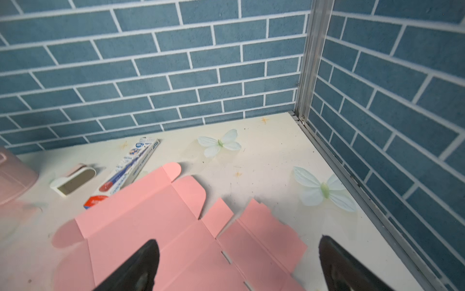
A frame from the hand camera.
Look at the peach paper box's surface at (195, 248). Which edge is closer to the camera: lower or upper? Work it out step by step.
Normal (right, down, forward): [-0.10, -0.71, -0.70]
Result: the lower edge

